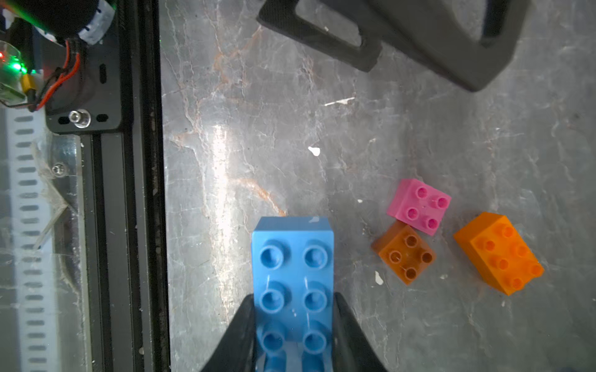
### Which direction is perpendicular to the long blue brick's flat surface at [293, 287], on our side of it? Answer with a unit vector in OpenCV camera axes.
[-0.06, 0.02, -1.00]

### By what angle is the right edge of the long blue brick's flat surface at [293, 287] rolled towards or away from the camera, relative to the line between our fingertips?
4° towards

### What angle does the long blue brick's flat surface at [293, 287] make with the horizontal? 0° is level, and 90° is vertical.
2°

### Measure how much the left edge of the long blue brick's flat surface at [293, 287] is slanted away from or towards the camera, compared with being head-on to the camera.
5° away

